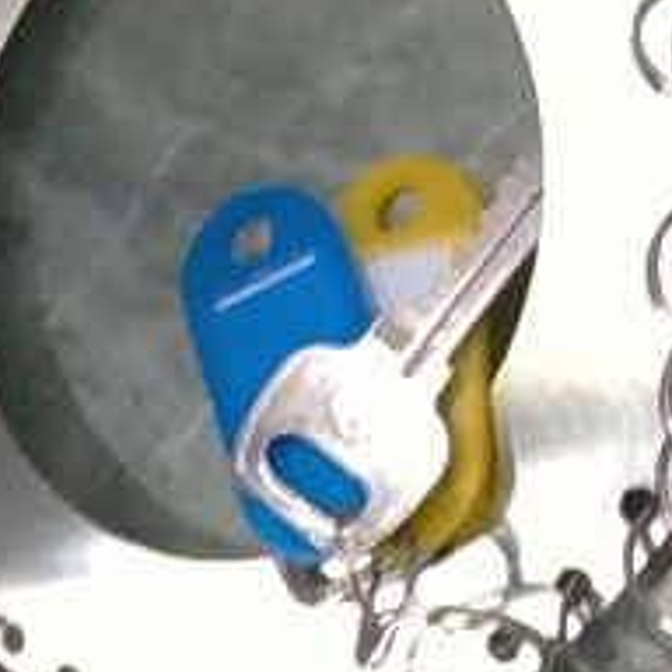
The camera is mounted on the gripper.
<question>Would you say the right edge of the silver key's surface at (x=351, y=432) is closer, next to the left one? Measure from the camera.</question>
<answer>yes</answer>
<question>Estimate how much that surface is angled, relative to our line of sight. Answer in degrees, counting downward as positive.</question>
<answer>-14</answer>
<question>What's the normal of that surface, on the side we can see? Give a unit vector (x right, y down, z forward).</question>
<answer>(-0.31, -0.29, -0.91)</answer>
